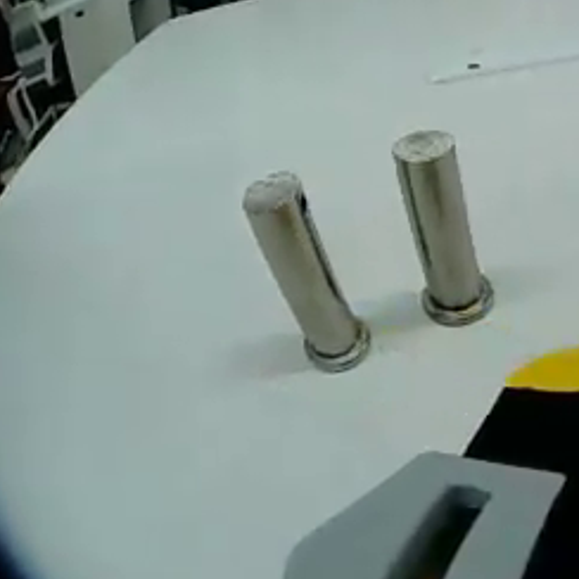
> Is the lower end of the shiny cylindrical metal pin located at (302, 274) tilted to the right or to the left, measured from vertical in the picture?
Right
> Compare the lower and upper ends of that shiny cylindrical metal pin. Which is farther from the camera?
Lower
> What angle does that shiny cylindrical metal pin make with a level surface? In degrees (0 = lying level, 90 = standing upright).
89°
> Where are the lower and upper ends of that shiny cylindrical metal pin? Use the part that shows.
(351, 366) and (264, 177)
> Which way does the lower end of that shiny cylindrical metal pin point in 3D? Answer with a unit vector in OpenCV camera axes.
[0.36, 0.71, 0.60]
